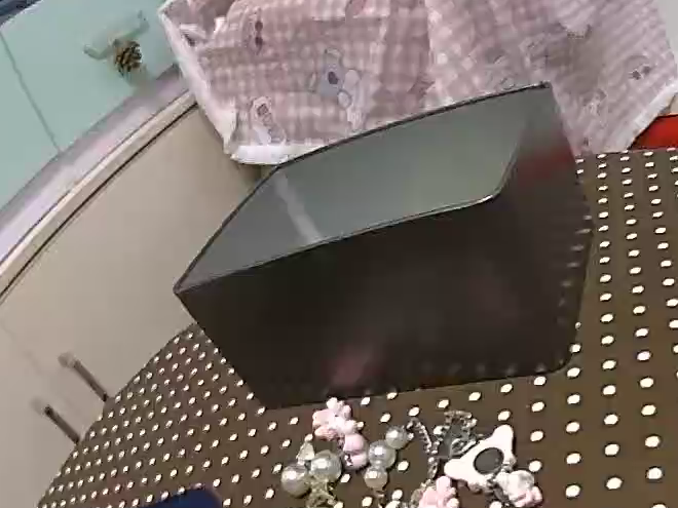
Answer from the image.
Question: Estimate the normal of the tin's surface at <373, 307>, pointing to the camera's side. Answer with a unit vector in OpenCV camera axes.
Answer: x=-0.37, y=0.59, z=-0.72

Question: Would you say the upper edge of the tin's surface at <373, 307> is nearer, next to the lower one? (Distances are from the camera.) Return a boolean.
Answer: True

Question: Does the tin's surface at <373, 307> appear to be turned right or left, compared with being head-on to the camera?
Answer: Left

